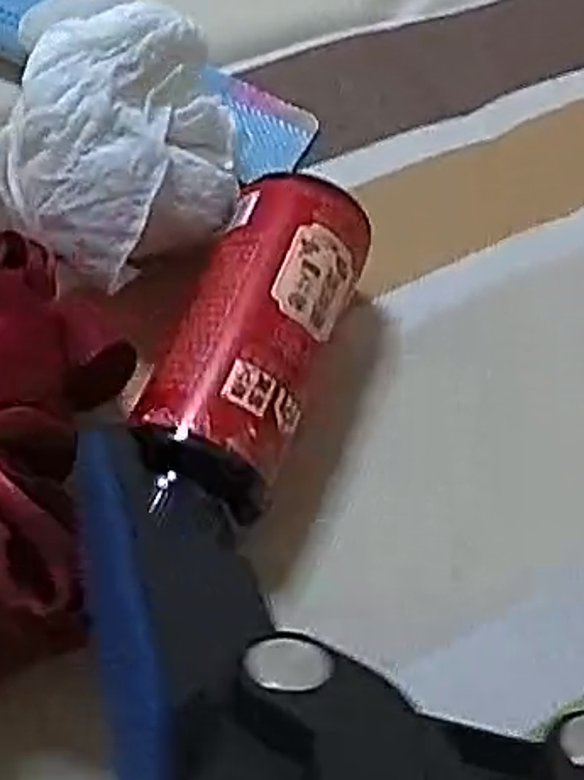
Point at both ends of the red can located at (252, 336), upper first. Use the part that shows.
(324, 179) and (175, 491)
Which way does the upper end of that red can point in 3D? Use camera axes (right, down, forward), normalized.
[0.35, -0.79, 0.50]
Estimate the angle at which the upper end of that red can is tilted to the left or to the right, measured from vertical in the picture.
25° to the right.
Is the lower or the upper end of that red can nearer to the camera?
The lower end.
